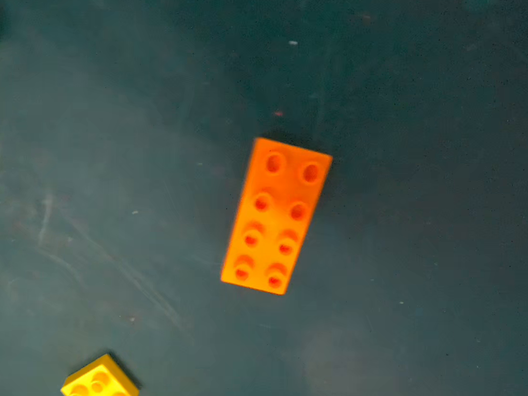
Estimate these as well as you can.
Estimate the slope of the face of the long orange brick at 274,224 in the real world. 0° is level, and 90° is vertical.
5°

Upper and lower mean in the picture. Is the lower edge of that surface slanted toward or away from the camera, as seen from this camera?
away

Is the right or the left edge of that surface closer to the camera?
the left edge

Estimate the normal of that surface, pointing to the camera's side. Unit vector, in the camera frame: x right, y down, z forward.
x=0.15, y=0.14, z=-0.98

